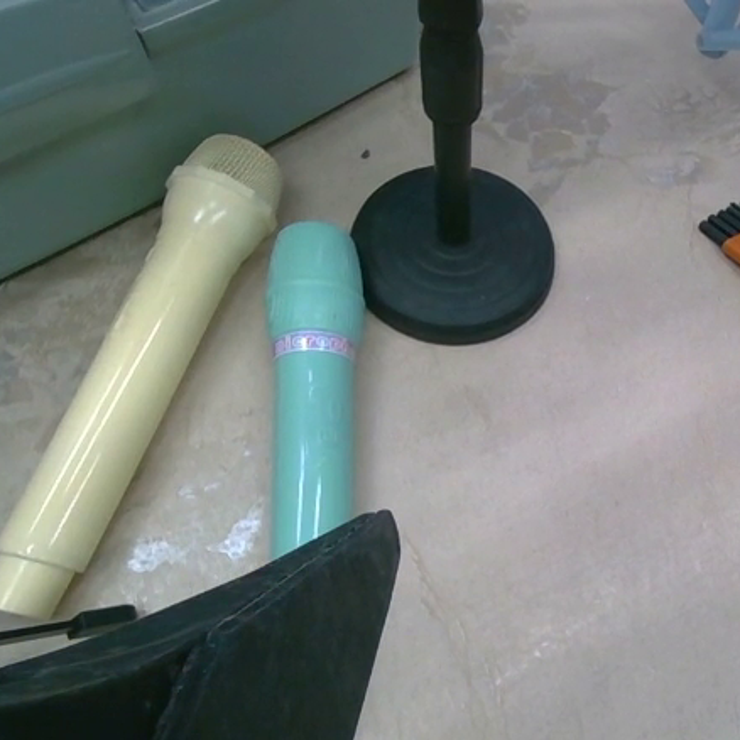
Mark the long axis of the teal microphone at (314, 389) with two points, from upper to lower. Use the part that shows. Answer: (317, 221) and (311, 556)
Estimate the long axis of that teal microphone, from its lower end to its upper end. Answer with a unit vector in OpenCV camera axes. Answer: x=0.00, y=-0.93, z=0.36
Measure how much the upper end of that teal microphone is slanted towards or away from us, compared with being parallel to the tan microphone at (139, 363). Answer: away from us by 4°
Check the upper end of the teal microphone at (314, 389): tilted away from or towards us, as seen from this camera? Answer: away from us
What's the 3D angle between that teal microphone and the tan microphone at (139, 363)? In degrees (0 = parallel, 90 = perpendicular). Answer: 19°
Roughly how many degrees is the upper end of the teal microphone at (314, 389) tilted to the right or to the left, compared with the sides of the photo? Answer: to the right by 1°
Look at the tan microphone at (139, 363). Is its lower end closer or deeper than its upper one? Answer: closer
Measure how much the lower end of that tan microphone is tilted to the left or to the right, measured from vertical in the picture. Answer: to the left by 27°
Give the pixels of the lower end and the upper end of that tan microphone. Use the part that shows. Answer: (14, 614) and (250, 141)
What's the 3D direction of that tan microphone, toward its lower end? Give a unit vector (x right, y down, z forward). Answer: x=-0.32, y=0.89, z=-0.31
